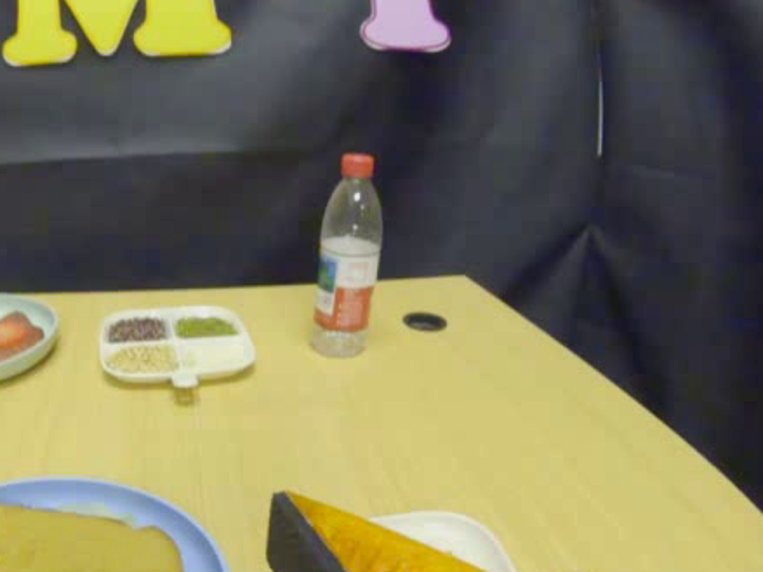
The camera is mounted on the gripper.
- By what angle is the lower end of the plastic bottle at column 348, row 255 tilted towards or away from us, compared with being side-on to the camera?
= 12° away from us.
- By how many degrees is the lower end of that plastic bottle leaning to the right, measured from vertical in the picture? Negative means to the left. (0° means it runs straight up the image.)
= -6
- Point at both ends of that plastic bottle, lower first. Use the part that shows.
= column 334, row 356 and column 356, row 154
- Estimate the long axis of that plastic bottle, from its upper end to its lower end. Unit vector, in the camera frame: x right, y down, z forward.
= [-0.12, 0.96, 0.25]
